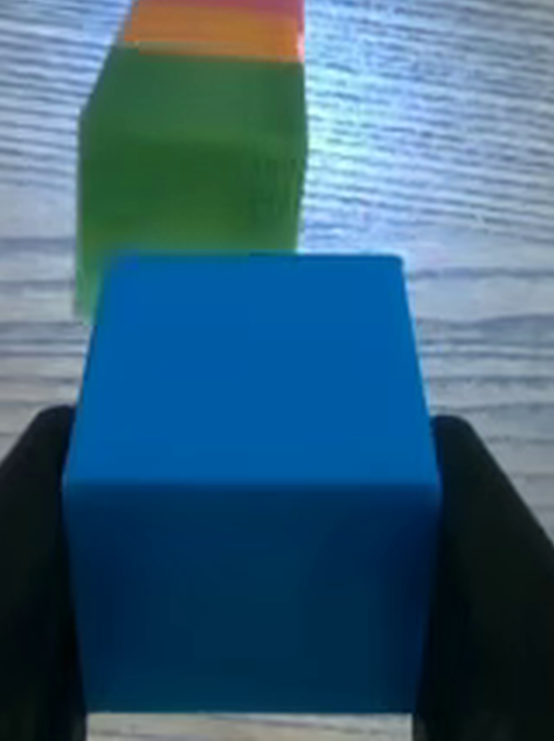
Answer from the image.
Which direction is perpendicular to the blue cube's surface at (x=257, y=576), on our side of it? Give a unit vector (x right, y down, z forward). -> [0.02, 0.48, -0.88]
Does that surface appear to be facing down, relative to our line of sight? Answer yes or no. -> Yes.
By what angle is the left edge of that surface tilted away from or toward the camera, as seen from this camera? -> 0 degrees.
